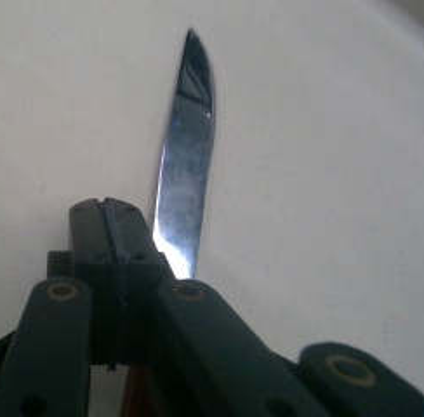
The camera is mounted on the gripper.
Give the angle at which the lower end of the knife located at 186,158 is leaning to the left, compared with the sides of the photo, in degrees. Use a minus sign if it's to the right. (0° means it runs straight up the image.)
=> 7
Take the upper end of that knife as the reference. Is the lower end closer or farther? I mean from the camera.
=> Closer
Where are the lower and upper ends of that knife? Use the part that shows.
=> 171,275 and 201,30
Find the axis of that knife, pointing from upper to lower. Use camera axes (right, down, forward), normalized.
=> (-0.09, 0.94, -0.34)
